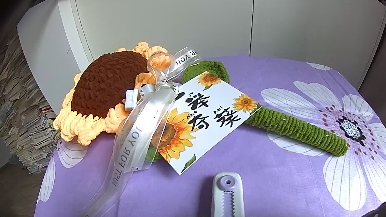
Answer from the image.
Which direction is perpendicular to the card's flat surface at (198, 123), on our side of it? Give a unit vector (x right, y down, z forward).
(-0.13, -0.67, -0.74)
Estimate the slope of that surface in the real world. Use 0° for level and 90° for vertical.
10 degrees
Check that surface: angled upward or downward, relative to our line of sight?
up
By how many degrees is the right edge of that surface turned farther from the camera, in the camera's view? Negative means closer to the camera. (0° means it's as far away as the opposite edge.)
-7
